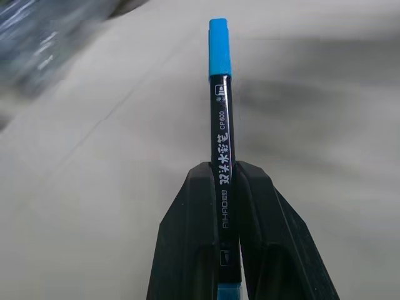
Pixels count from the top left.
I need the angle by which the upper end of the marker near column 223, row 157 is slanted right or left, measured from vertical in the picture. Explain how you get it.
Ends: upper column 217, row 18; lower column 230, row 299
Result: Left by 3°
